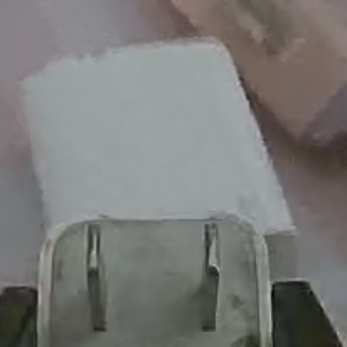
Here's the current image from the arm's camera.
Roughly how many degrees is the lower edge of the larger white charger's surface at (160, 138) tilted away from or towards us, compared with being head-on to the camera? 40 degrees towards
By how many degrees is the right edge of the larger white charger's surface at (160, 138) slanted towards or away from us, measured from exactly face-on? 2 degrees away
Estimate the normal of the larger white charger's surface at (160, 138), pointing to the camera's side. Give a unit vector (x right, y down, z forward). x=0.04, y=-0.62, z=-0.79
